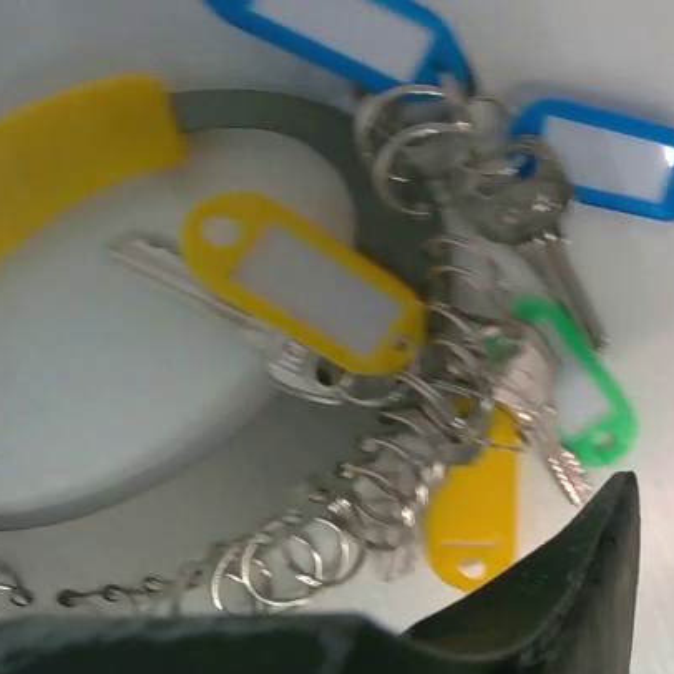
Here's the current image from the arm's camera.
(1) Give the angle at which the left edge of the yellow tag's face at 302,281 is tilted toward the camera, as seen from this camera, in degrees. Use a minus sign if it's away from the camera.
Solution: -7
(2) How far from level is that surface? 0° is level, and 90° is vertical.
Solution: 7°
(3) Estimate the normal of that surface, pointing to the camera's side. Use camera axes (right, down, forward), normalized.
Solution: [-0.09, 0.08, -0.99]
